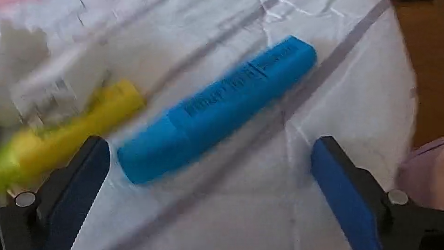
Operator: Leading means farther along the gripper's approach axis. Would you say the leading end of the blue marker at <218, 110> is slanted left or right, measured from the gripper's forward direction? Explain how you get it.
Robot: Ends: right <310, 43>; left <123, 173>
Axis, left to right (right, down, forward): [0.79, -0.56, 0.24]
Fingers: [-0.05, -0.45, 0.89]
Result: Right
